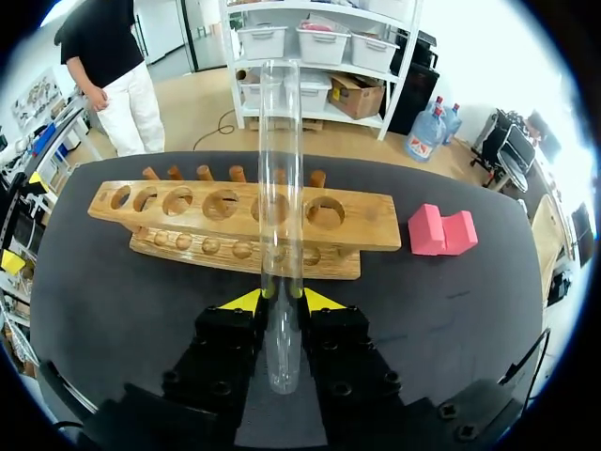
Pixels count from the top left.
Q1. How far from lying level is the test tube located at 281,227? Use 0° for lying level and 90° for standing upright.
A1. 28°

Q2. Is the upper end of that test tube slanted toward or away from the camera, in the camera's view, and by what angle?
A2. toward by 6°

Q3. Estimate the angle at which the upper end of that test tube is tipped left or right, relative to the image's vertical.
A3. 0°

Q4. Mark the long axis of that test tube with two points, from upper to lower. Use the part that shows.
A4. 281,60 and 284,394

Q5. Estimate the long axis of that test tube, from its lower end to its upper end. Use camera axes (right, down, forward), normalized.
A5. [0.00, -1.00, -0.03]

